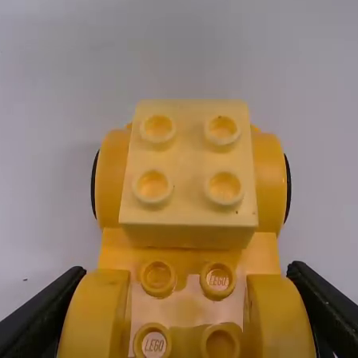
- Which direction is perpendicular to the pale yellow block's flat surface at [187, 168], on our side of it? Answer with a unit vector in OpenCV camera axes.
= x=-0.03, y=-0.38, z=-0.93
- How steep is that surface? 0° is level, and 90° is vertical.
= 7 deg.
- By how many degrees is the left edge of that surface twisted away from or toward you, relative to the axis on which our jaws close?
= Away by 1 deg.
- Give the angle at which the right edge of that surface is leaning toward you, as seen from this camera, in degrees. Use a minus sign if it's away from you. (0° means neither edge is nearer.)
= 1
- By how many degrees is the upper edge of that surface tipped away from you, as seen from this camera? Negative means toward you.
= 24
